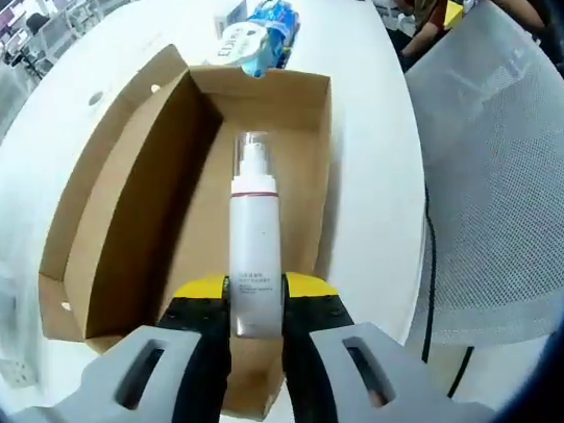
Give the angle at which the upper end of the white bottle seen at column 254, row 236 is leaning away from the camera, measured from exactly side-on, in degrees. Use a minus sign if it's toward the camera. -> 11
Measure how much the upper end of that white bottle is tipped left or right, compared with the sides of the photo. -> 1 deg left
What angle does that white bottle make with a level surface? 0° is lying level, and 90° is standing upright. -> 1 deg
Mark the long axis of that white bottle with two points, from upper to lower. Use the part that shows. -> column 251, row 132 and column 256, row 338
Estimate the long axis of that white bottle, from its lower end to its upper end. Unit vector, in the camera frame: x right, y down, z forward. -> [-0.07, -0.96, 0.26]
